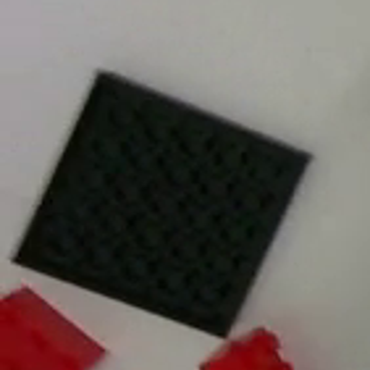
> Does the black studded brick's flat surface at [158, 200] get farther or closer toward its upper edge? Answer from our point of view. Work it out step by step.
Normal (right, down, forward): (-0.36, 0.18, -0.91)
Result: closer
